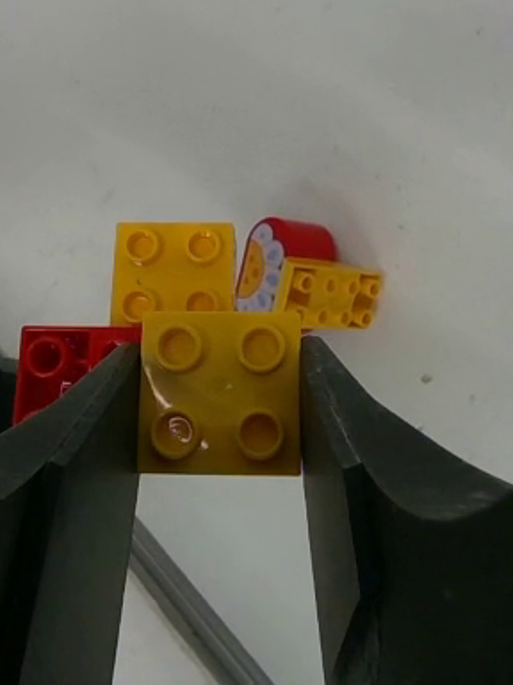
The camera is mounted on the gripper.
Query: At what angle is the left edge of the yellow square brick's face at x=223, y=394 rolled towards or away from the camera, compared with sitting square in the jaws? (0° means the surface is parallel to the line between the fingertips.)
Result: towards by 1°
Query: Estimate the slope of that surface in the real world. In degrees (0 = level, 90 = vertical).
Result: 38°
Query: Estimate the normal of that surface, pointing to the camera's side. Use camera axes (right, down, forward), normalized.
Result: [0.02, -0.12, -0.99]
